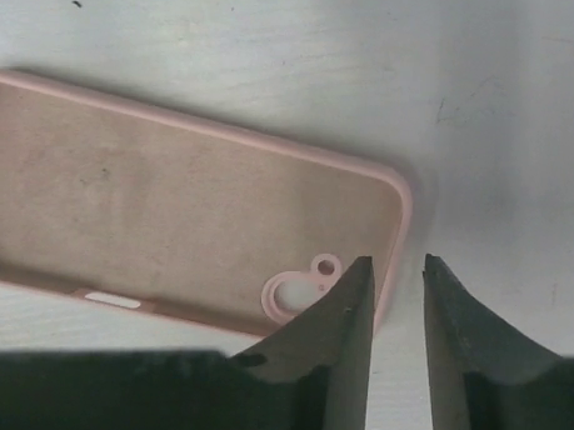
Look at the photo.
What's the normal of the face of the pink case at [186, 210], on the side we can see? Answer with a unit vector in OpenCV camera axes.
x=-0.18, y=0.32, z=-0.93

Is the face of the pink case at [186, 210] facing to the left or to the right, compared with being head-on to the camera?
left

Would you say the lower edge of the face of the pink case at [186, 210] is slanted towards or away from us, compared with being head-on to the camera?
away

